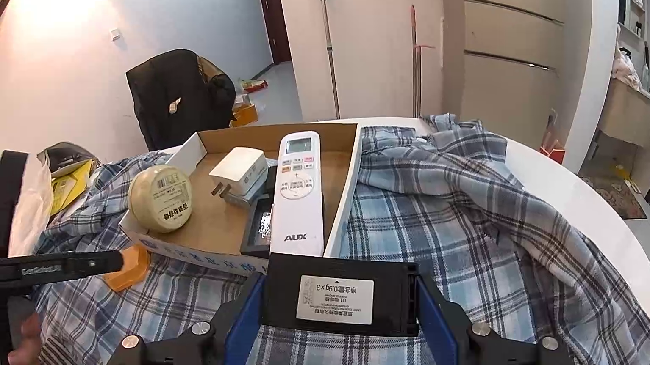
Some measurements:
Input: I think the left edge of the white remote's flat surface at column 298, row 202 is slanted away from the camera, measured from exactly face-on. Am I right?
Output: yes
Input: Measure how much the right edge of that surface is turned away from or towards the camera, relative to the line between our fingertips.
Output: towards the camera by 6 degrees
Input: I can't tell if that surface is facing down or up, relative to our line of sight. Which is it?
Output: up
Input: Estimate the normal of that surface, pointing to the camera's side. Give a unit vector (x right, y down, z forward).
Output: (-0.13, -0.64, -0.75)
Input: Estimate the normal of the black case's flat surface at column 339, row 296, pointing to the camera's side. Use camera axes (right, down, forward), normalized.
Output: (-0.09, -0.55, -0.83)
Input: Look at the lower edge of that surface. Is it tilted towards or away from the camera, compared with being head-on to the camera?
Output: towards the camera
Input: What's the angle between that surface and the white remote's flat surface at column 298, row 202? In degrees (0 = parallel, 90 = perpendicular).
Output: 7 degrees
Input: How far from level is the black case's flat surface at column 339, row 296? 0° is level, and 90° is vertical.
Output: 17 degrees
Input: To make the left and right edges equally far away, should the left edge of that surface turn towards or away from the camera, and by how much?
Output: turn it towards the camera by 2 degrees
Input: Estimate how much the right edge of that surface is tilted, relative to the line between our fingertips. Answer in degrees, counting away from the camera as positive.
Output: -3
